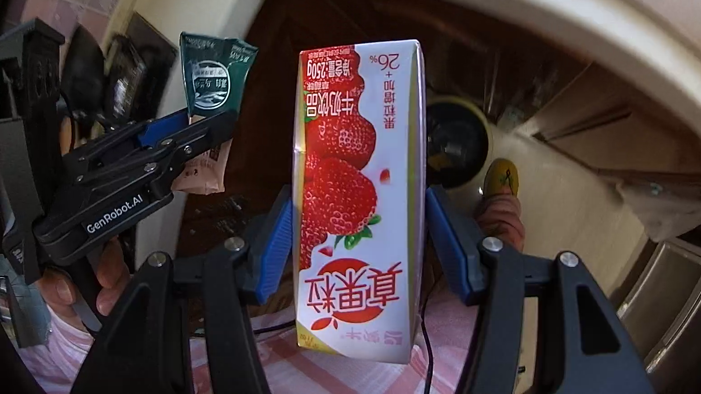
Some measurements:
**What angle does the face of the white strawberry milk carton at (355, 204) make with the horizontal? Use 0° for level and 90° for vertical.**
12°

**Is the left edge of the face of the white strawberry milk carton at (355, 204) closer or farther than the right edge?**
farther

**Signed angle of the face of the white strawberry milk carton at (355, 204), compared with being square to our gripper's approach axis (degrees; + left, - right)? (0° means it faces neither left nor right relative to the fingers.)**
14

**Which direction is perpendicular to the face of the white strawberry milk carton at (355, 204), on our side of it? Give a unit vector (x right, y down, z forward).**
(-0.25, 0.08, -0.97)

